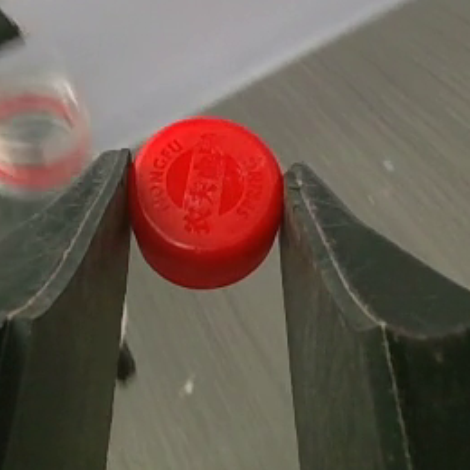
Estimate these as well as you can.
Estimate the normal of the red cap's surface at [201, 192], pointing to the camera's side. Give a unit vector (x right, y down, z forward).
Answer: x=0.07, y=-0.35, z=-0.94
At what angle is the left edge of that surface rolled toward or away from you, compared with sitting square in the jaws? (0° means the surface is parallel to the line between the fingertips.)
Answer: 2 deg toward me
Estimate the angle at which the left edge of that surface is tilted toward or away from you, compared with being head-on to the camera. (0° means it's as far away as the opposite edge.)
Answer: 2 deg toward me
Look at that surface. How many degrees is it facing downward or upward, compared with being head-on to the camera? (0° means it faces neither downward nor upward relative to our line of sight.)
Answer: 24 deg upward
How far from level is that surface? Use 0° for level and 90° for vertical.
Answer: 30 deg
